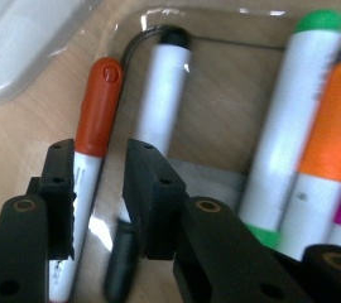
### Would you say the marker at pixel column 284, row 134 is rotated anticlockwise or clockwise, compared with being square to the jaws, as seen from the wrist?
Clockwise.

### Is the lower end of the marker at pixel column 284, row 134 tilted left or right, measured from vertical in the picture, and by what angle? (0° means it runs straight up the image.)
17 deg left.

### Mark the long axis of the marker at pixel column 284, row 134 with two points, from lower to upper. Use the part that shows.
column 252, row 240 and column 323, row 10

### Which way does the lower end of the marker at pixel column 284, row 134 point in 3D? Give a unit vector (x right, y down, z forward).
x=-0.23, y=0.97, z=0.04

